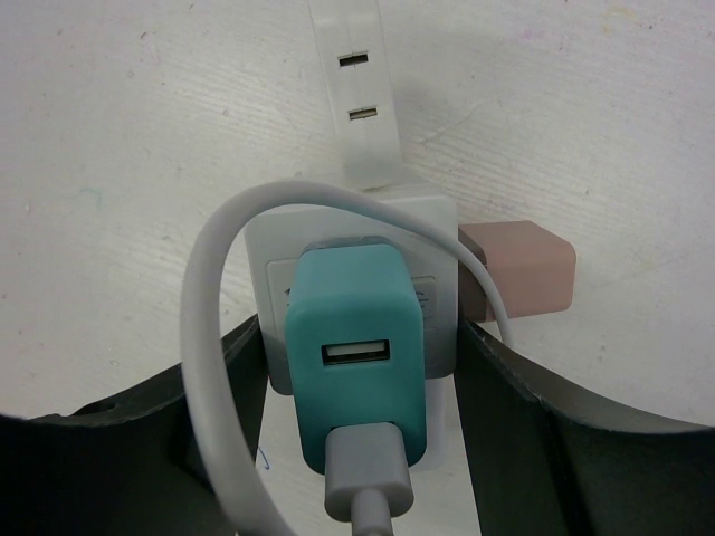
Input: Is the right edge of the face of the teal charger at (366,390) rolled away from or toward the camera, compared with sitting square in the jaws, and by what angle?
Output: 3 degrees away
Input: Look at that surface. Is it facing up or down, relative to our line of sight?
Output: Down
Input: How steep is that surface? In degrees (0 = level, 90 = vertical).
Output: 14 degrees
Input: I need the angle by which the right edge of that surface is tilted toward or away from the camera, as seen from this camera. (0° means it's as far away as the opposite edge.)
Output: 4 degrees away
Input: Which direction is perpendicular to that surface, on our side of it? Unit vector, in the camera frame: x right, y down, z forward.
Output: [0.04, 0.24, -0.97]
